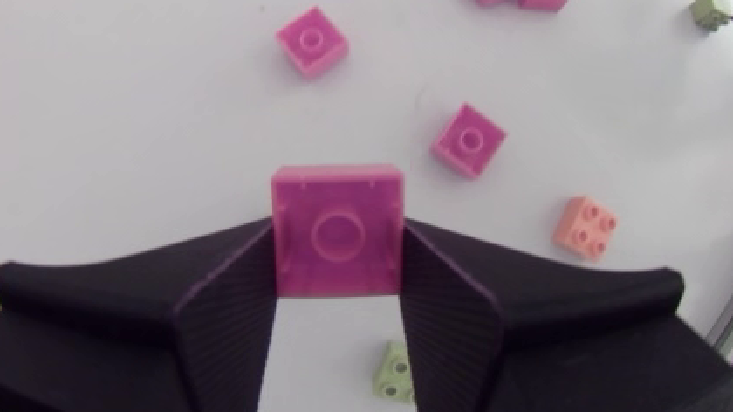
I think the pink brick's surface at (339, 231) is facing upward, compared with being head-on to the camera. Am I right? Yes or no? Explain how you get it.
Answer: Normal (right, down, forward): x=0.07, y=0.20, z=-0.98
Result: No.
